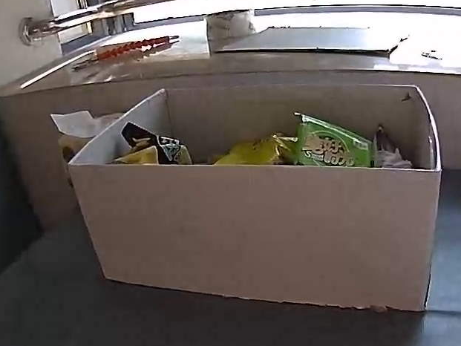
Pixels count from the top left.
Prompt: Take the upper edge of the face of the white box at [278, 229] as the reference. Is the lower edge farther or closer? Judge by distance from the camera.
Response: farther

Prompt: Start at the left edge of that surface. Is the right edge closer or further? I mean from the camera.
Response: closer

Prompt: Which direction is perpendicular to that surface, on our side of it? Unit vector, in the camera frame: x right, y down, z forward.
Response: (-0.30, 0.45, -0.84)

